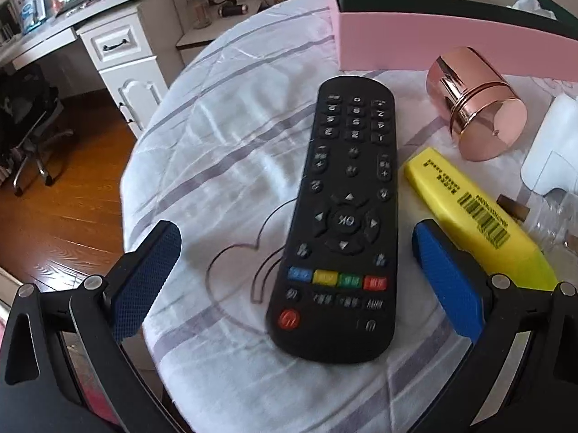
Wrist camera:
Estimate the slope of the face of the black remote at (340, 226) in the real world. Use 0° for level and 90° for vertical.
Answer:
3°
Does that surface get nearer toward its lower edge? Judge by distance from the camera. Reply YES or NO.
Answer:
YES
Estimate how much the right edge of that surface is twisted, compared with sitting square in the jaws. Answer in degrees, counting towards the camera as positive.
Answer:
4
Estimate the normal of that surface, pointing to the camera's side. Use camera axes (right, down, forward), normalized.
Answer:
(-0.07, -0.45, -0.89)
